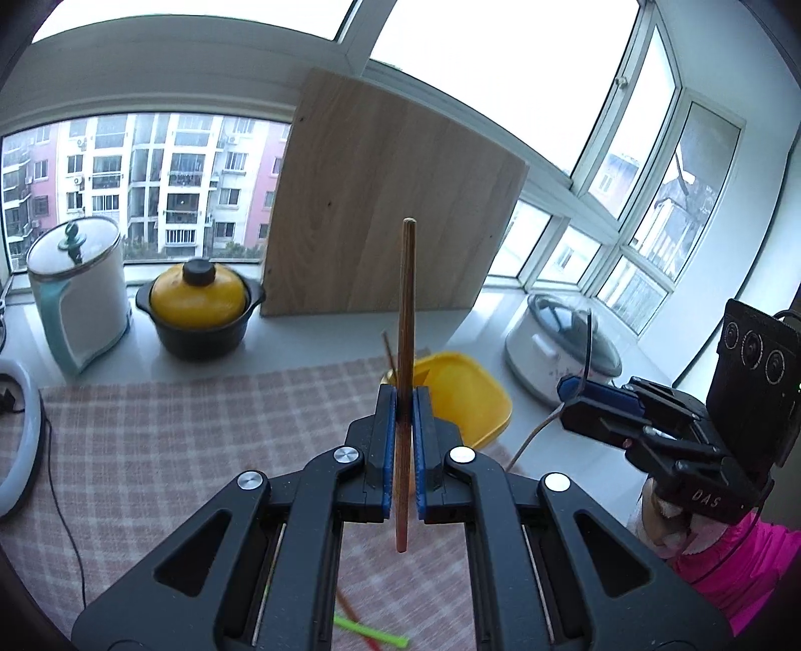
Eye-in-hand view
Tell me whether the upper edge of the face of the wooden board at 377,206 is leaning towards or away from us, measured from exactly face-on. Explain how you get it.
Normal (right, down, forward): [0.53, 0.55, -0.64]
Result: Towards
